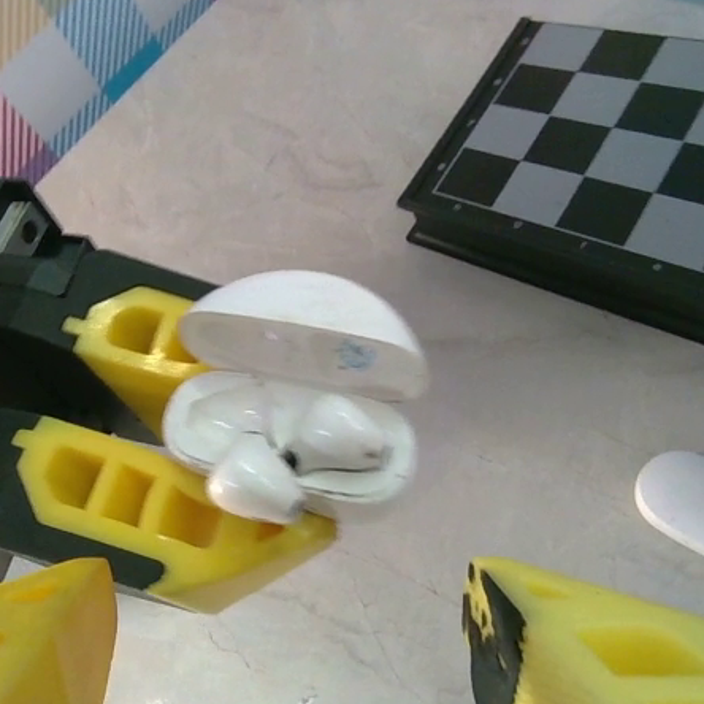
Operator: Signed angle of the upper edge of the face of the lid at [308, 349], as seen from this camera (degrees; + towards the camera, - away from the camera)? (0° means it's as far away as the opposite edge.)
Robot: 49
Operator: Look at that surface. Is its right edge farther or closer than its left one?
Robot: Closer.
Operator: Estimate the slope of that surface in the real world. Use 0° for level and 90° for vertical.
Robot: 74°.
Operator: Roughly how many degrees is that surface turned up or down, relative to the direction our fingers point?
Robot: 24° down.
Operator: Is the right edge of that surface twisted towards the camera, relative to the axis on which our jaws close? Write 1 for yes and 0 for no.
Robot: 1
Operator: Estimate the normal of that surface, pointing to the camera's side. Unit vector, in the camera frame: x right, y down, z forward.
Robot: (-0.21, 0.74, -0.64)
